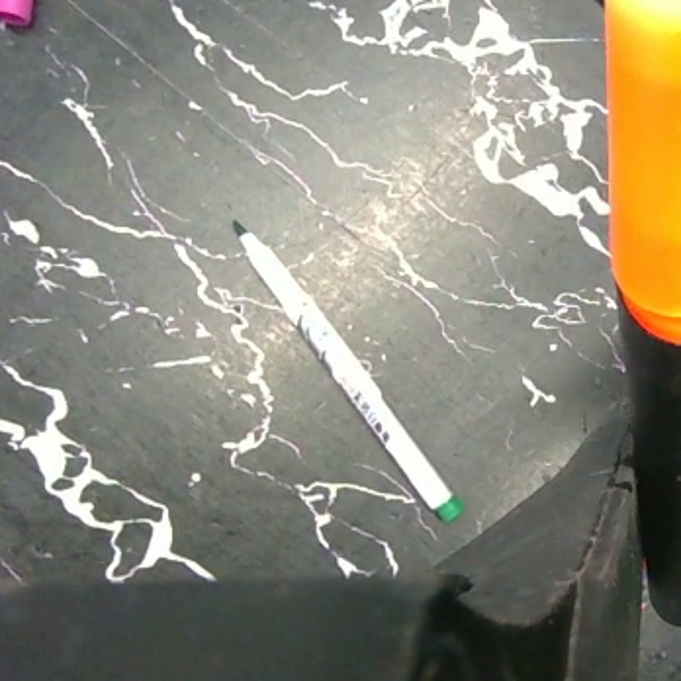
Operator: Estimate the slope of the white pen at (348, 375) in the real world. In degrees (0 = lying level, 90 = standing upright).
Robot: 2 deg
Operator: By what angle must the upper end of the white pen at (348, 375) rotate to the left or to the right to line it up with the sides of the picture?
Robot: turn it right by 36 deg
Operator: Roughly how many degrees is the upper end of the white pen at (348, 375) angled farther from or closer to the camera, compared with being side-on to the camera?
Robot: farther by 5 deg
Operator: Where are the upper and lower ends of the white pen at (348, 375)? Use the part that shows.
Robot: (236, 220) and (455, 519)
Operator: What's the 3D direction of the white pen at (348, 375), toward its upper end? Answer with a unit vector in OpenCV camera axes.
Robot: (-0.56, -0.82, 0.12)
